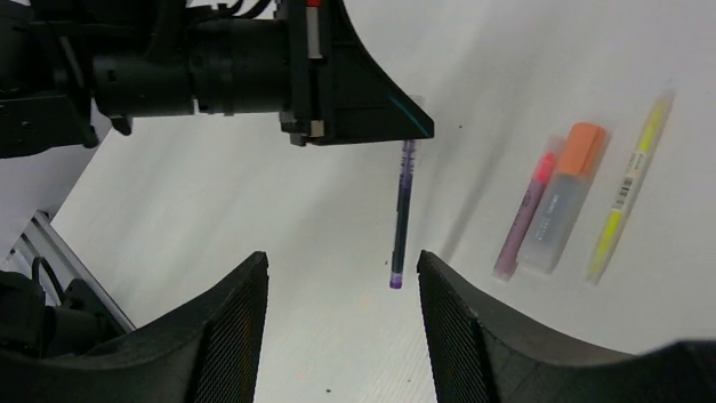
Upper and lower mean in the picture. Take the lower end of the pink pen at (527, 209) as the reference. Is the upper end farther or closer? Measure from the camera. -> farther
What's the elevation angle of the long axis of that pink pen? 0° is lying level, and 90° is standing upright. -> 1°
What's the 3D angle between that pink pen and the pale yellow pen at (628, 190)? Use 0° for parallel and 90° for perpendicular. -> 1°
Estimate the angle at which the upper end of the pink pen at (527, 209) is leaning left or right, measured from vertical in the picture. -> 22° right
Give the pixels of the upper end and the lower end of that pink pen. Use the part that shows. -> (557, 137) and (498, 278)
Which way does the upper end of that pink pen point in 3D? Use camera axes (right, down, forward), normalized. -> x=0.43, y=-0.89, z=0.16
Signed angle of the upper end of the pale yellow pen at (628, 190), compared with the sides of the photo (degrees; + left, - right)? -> -22
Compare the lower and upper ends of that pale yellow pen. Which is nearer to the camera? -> lower
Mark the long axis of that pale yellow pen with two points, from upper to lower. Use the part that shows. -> (668, 91) and (591, 282)
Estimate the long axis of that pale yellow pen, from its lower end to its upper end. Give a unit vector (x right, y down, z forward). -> x=0.44, y=-0.89, z=0.13
